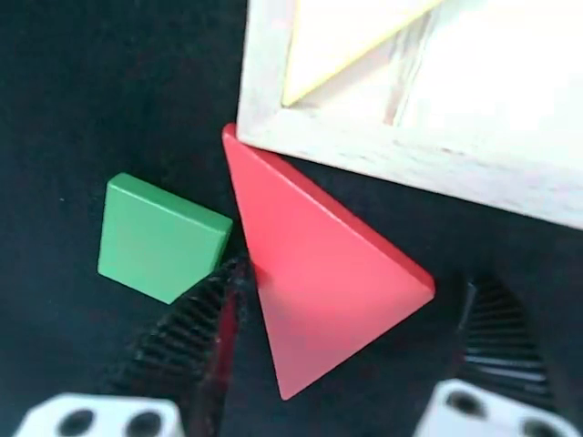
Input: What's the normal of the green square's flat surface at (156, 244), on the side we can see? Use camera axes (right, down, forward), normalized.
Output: x=-0.20, y=0.48, z=-0.85
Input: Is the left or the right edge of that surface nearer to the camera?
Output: Right.
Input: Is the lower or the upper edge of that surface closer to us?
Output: Upper.
